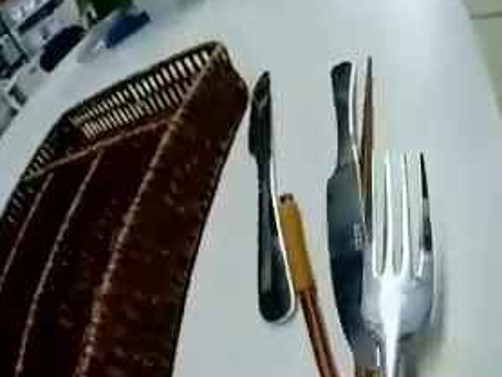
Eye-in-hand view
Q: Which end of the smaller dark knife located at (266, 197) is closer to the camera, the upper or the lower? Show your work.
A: Ends: upper (259, 73); lower (282, 321)
Axis, lower to upper (right, down, forward): (-0.04, -0.71, 0.71)
Result: the lower end
